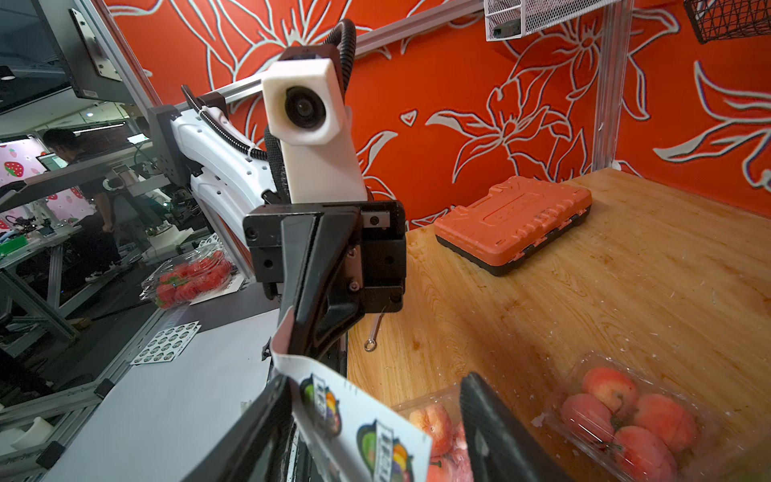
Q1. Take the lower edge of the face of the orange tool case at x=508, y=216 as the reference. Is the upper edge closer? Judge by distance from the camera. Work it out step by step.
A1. Normal (right, down, forward): (-0.27, -0.83, -0.49)
Result: no

